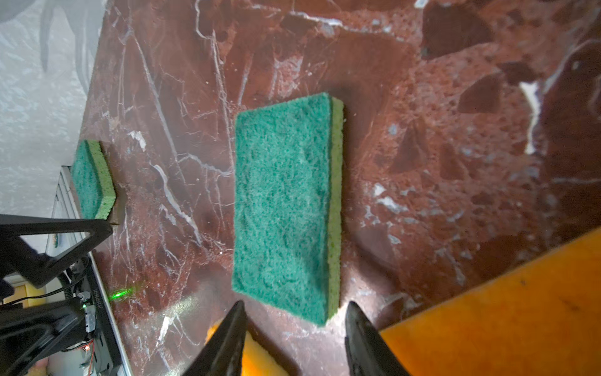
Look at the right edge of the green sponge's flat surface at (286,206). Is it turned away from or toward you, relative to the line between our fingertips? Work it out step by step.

Normal (right, down, forward): (-0.51, -0.03, -0.86)
Line between the fingertips: (1.00, 0.00, 0.05)
Result: toward

